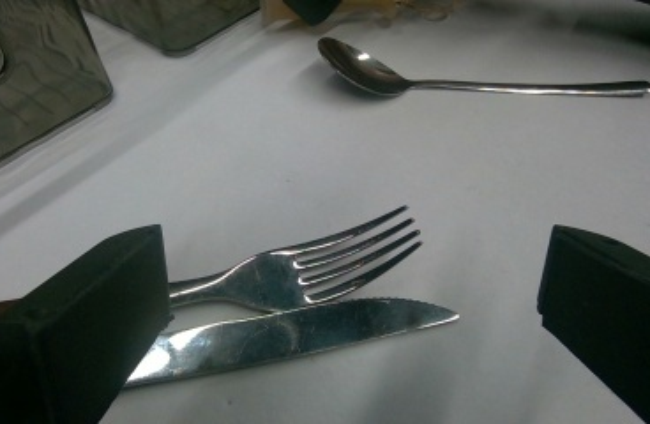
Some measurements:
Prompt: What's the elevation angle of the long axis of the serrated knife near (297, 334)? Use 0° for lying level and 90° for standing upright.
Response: 1°.

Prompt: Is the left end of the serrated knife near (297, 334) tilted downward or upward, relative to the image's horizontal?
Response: Downward.

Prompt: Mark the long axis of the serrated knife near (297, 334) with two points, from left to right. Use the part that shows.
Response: (125, 366) and (455, 303)

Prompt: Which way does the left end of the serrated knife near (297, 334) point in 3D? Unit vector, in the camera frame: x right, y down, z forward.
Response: (-0.97, 0.13, -0.21)

